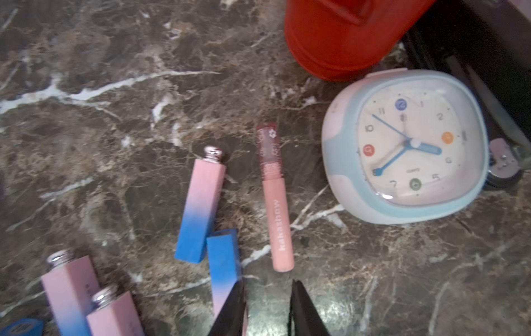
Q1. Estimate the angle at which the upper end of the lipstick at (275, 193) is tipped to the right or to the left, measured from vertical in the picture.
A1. to the left by 7 degrees

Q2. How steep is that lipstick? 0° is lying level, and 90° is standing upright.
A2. 6 degrees

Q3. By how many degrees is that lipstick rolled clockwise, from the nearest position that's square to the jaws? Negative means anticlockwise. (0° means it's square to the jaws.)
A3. -9

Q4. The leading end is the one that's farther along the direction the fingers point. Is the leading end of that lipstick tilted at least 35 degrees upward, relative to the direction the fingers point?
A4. yes

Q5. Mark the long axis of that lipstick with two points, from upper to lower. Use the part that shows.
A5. (266, 122) and (284, 271)

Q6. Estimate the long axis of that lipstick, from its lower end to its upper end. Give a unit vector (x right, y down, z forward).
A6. (-0.12, -0.98, 0.17)

